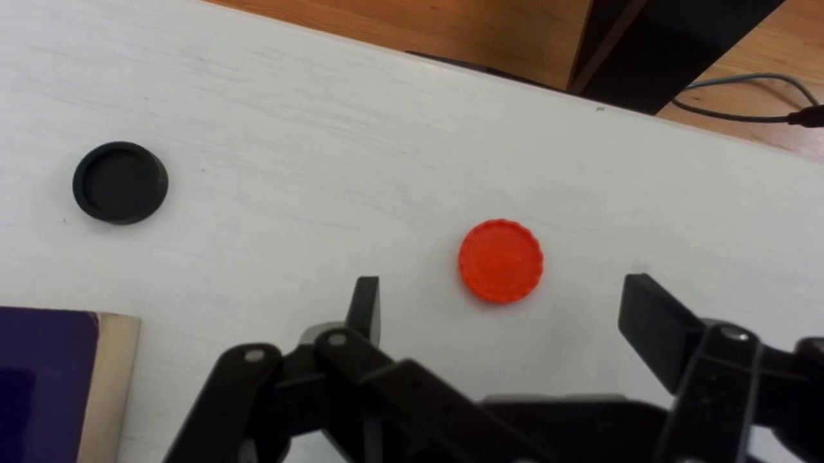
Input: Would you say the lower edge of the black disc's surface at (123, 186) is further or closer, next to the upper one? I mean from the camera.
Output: Closer
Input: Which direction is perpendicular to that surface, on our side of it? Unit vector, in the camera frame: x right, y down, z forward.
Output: x=0.06, y=-0.20, z=-0.98
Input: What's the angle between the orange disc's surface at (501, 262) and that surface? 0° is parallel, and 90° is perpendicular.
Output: 4 degrees
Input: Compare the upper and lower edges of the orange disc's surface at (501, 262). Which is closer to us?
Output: Lower
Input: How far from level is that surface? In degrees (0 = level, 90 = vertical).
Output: 2 degrees
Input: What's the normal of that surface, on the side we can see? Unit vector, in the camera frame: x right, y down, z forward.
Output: x=0.00, y=-0.24, z=-0.97
